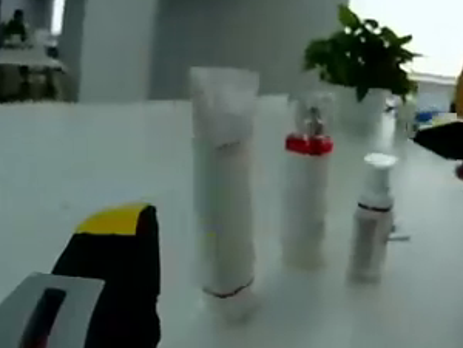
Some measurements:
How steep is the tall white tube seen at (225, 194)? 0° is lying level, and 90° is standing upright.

87 degrees

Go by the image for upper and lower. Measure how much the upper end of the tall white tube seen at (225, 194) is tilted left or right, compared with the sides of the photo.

2 degrees left

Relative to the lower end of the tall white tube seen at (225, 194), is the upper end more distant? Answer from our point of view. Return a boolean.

false

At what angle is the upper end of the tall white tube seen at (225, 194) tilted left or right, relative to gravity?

3 degrees left

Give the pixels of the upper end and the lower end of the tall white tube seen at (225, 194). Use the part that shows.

(226, 69) and (234, 317)

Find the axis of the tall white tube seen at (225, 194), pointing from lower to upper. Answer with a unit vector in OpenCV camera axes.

x=0.01, y=-0.94, z=-0.35

